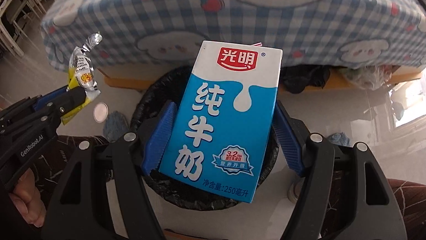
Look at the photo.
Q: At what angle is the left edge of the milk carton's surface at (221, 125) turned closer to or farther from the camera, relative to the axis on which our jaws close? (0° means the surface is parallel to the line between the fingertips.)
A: 8 degrees farther
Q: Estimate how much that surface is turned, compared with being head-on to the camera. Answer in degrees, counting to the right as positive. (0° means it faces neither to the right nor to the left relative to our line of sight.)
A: -9
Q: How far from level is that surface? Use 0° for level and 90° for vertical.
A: 4 degrees
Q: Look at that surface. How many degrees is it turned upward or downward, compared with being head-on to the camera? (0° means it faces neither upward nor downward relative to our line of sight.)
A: 10 degrees up
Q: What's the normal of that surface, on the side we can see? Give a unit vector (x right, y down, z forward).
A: [-0.20, -0.21, -0.96]
